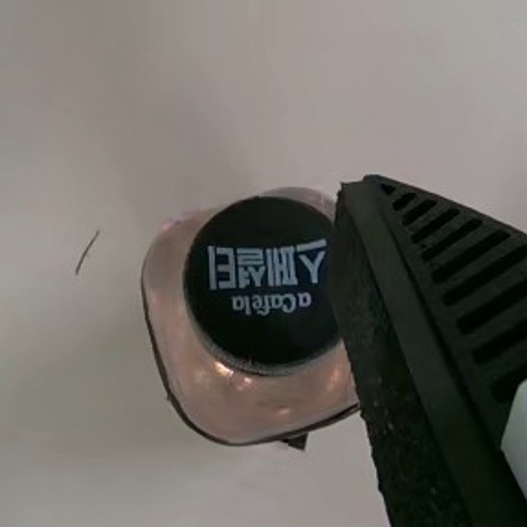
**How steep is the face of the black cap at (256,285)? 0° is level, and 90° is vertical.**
1 degree.

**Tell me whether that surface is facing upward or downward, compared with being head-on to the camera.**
Upward.

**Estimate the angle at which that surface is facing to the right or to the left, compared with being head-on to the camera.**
2 degrees to the right.

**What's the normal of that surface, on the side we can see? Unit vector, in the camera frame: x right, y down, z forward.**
(0.05, -0.19, -0.98)

